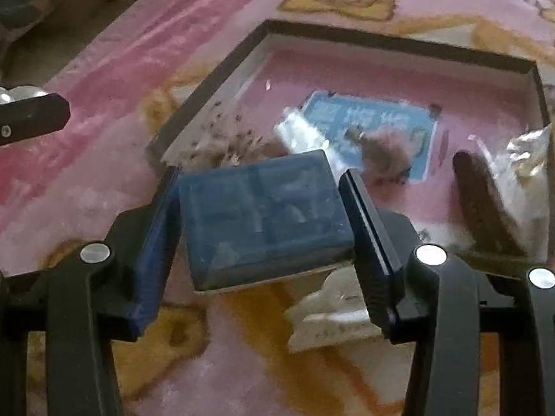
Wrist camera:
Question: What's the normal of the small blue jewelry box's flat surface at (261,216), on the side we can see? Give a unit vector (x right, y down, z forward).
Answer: (0.00, -0.37, -0.93)

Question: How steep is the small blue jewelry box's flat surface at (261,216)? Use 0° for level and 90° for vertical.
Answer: 13 deg

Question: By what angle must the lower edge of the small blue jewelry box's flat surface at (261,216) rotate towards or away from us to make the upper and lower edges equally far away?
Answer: Turn it 21 deg away from us

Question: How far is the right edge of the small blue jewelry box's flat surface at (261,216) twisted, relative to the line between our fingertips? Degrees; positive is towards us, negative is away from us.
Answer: 2

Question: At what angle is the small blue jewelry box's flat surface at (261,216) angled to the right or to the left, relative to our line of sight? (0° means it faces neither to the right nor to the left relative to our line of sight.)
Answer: 2 deg to the left

